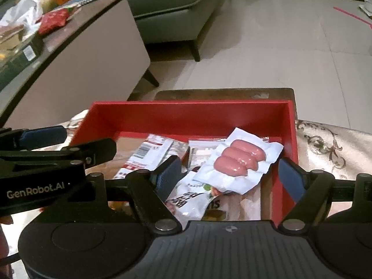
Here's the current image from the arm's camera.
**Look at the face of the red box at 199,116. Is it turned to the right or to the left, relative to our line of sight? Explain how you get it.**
Normal (right, down, forward): [-0.25, 0.76, -0.60]
Result: To the left.

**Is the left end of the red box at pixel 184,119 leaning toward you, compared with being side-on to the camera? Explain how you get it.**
Ends: left 71,120; right 298,117
Axis, right to left (right, down, forward): [-0.93, -0.01, 0.36]
Result: No.

